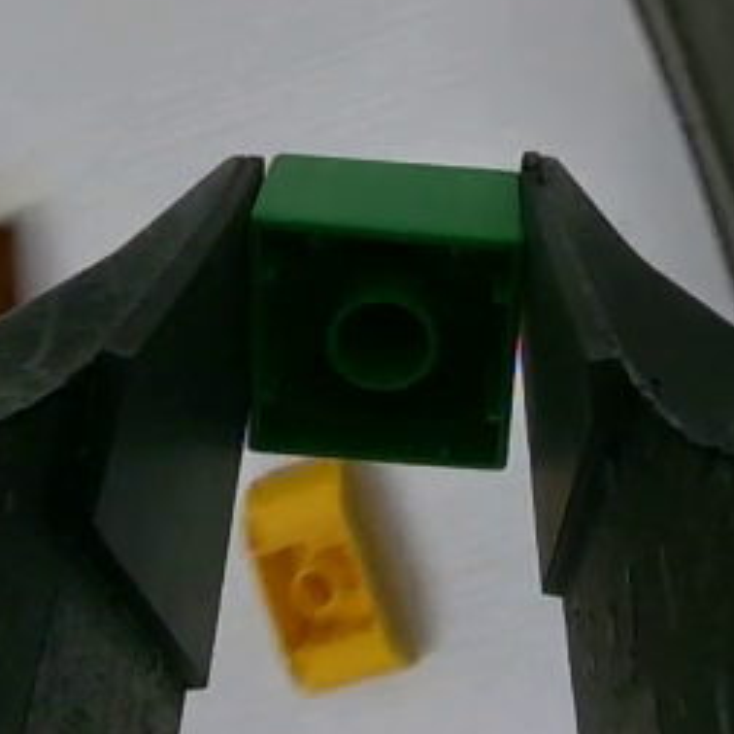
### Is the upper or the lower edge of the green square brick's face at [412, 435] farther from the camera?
the lower edge

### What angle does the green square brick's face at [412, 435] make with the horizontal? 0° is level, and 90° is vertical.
26°

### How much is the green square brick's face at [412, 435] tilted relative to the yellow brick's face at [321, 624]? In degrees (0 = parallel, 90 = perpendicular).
26°

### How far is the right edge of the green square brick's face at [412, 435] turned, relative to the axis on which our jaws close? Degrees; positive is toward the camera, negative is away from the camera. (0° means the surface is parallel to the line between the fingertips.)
2

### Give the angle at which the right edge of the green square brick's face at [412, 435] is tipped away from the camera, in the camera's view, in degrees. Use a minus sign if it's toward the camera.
-5

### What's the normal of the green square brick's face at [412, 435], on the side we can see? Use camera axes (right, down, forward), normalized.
(-0.10, 0.56, -0.82)

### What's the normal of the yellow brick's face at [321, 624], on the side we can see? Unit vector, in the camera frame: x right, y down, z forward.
(-0.33, 0.19, -0.92)

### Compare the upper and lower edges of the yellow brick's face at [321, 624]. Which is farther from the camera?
the lower edge

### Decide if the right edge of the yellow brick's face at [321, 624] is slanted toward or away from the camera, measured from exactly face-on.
toward

